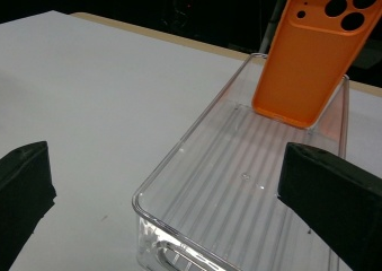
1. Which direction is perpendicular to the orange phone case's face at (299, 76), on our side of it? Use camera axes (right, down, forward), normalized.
x=-0.44, y=0.52, z=-0.73
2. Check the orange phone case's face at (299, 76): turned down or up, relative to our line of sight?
Down.
